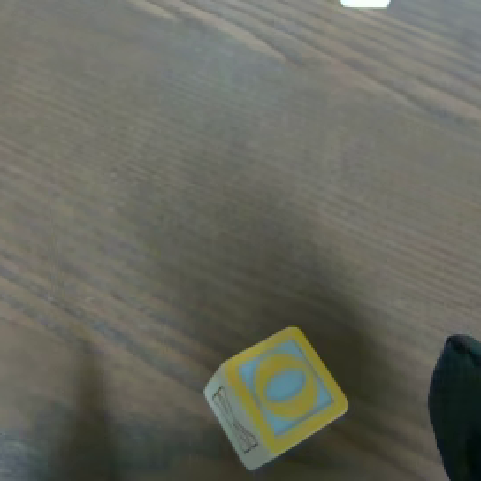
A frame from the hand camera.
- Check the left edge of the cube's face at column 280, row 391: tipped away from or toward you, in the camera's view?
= toward
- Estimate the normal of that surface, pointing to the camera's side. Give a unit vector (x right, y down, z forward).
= [0.22, -0.43, -0.88]
